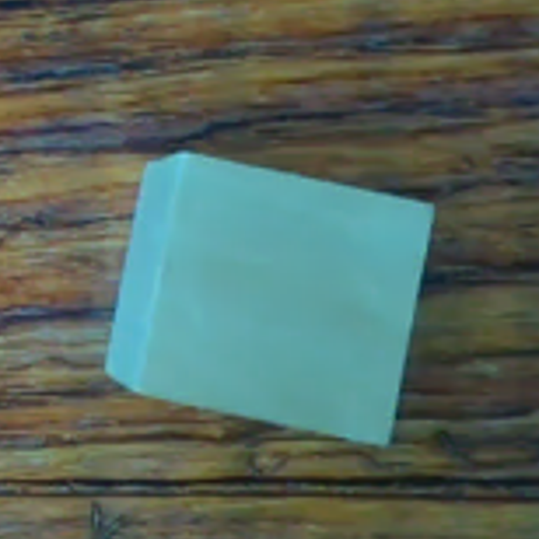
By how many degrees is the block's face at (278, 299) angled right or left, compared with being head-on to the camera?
11° right.
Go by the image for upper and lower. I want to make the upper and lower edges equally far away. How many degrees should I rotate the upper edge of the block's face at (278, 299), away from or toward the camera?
Turn it 6° away from the camera.
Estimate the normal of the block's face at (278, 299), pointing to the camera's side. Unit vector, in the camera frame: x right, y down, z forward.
x=0.19, y=0.08, z=-0.98
